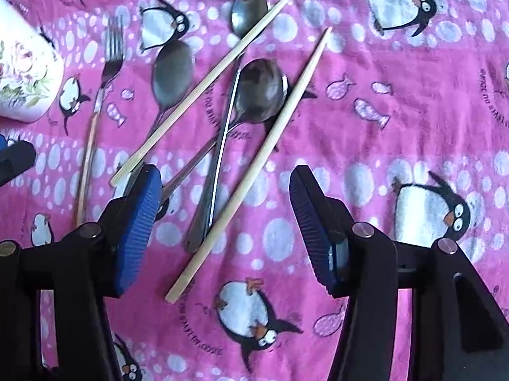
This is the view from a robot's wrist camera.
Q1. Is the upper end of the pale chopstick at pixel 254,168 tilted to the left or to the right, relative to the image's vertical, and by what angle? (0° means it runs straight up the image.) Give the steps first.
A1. Ends: upper 330,27; lower 168,302
Result: 31° right

